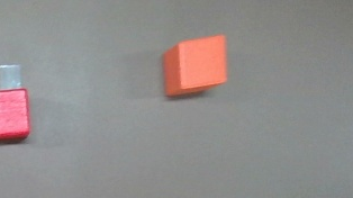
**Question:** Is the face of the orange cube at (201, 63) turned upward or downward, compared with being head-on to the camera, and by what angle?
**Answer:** Upward by 9°.

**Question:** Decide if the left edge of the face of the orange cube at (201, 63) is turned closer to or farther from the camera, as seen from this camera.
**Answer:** Closer to the camera.

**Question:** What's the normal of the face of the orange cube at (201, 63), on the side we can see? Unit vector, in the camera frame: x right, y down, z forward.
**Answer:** (0.34, -0.09, -0.94)

